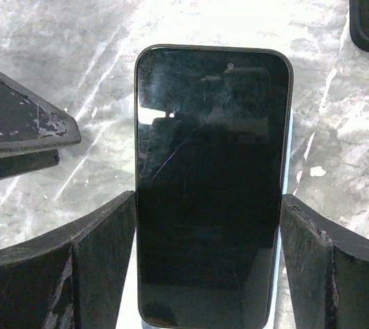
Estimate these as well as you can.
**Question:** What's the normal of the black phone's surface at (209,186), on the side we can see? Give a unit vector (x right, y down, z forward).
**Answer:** [-0.16, 0.24, -0.96]

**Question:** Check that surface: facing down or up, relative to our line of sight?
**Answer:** down

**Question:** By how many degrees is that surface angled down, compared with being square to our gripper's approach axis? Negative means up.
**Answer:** -36

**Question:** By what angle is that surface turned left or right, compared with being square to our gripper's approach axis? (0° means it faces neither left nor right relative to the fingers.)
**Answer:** left by 2°

